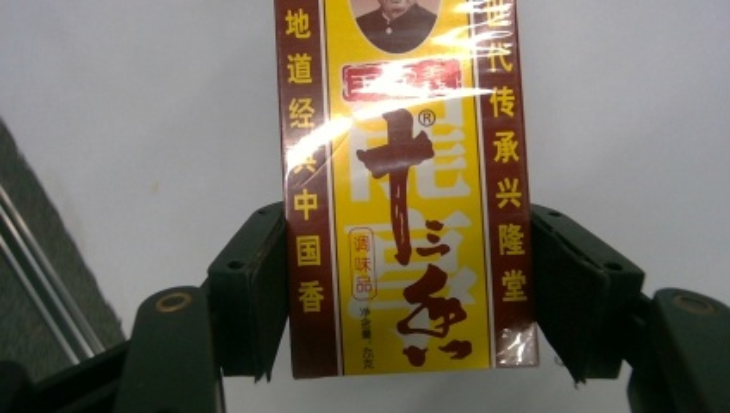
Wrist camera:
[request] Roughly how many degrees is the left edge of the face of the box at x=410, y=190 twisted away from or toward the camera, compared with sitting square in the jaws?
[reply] 1° away.
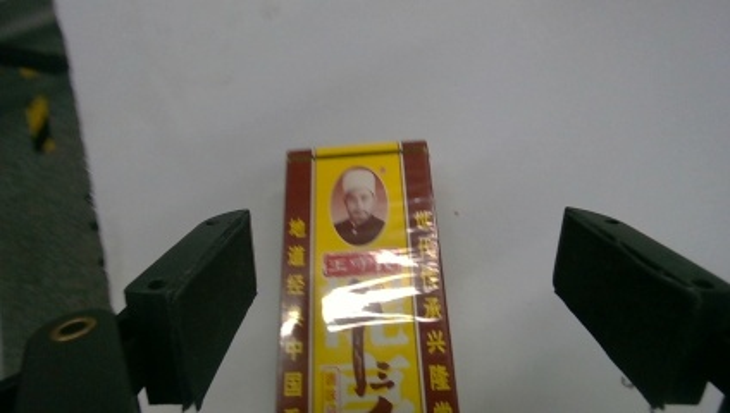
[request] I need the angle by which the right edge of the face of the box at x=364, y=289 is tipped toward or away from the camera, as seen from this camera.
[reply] 4° toward.
